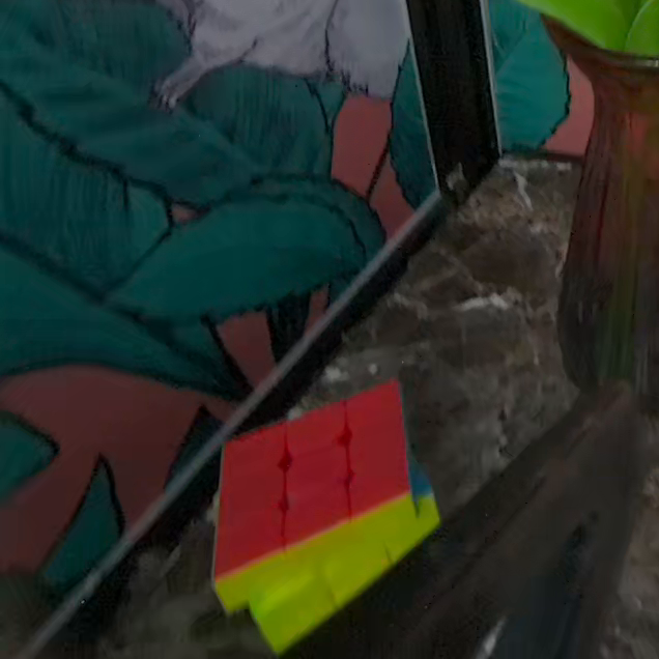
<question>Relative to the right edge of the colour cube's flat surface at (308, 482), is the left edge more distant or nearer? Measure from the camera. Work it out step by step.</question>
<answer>Normal (right, down, forward): (-0.22, -0.67, -0.71)
Result: more distant</answer>
